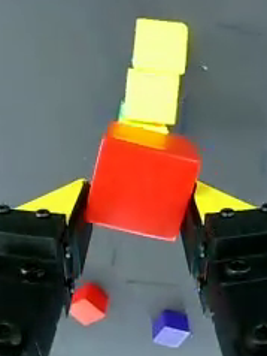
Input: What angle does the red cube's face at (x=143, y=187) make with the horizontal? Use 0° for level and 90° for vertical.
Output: 2 degrees
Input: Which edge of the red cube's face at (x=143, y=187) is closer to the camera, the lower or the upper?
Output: the upper edge
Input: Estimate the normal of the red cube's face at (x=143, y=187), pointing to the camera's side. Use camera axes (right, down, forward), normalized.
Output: x=-0.03, y=0.30, z=-0.95
